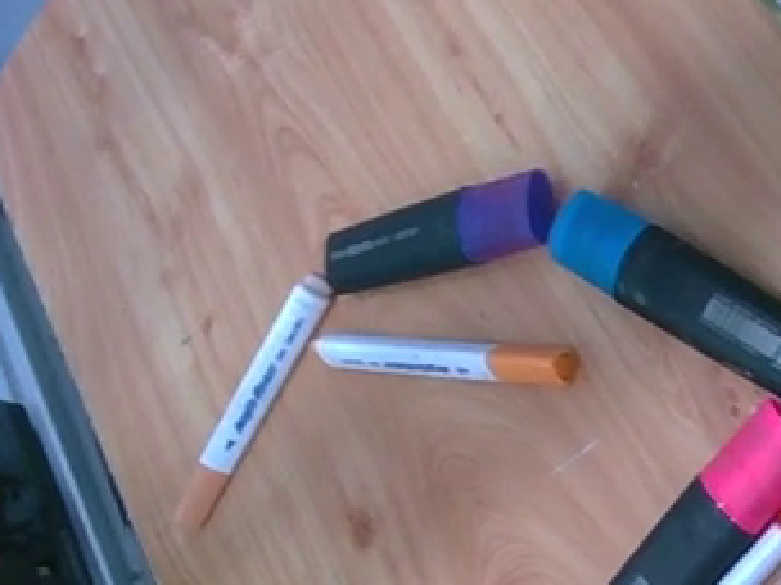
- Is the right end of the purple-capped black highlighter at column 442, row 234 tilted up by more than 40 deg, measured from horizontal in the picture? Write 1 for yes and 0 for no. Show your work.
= Ends: right column 557, row 200; left column 323, row 271
Result: 0
